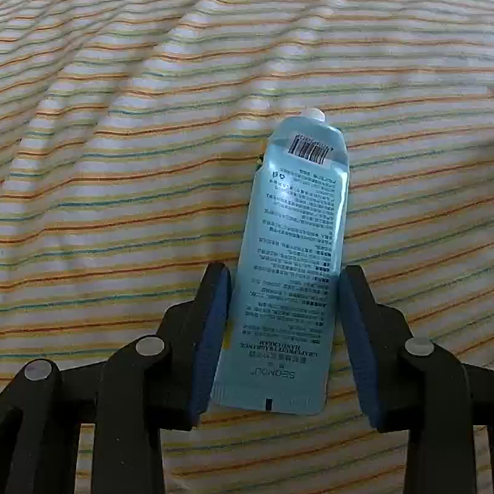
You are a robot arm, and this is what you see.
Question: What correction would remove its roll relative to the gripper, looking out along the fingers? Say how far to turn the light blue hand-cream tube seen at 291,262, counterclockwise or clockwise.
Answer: turn it 12° CCW

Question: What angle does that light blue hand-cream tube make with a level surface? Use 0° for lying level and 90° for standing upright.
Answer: 6°

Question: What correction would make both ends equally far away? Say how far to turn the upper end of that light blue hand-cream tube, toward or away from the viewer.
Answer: turn it 8° toward the viewer

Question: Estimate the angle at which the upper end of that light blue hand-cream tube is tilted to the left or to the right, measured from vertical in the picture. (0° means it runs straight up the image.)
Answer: 10° right

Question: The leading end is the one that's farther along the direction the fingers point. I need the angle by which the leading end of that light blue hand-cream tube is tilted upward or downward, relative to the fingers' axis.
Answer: 56° up

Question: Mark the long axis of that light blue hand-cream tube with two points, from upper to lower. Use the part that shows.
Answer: 316,110 and 263,412

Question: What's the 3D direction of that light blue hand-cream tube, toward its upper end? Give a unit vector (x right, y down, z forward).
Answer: x=0.19, y=-0.97, z=0.13

